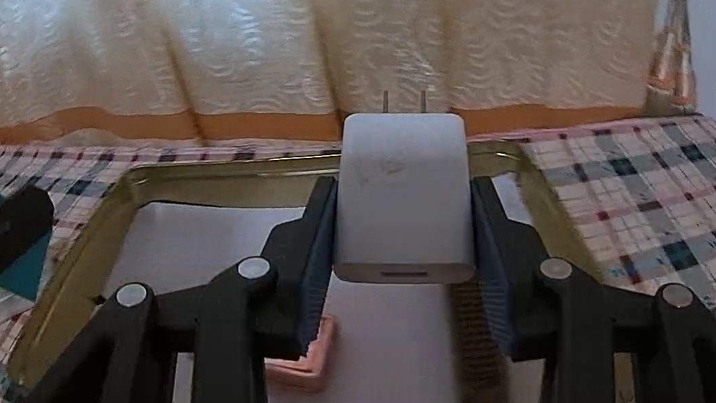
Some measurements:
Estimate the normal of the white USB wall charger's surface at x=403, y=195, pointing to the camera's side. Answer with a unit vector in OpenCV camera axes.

x=-0.11, y=-0.44, z=-0.89

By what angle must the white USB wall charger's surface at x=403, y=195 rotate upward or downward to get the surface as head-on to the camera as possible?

Turn it 27 deg down.

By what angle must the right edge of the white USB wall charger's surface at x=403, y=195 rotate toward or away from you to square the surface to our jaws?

Turn it 1 deg away from me.

